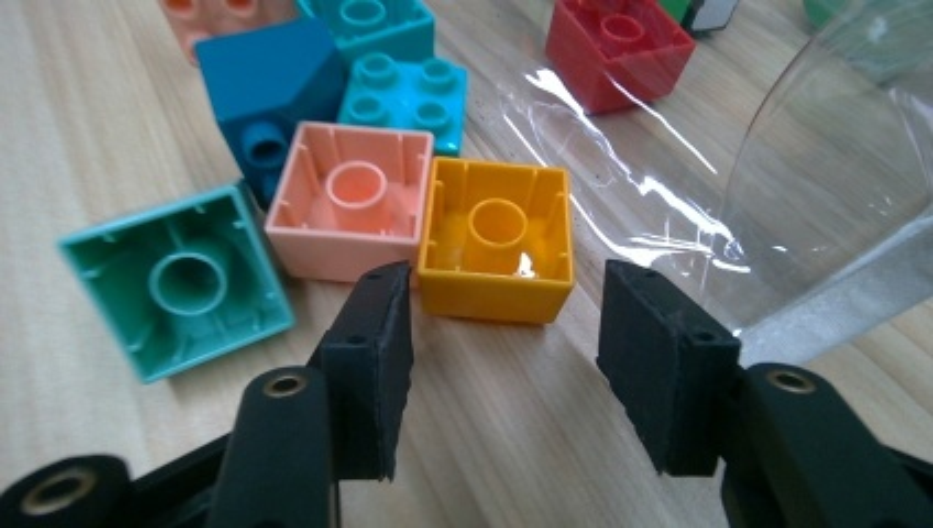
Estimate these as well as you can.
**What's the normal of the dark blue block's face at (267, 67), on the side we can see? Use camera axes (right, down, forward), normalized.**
[0.10, -0.49, -0.87]

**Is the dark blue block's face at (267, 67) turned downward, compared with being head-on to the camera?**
no

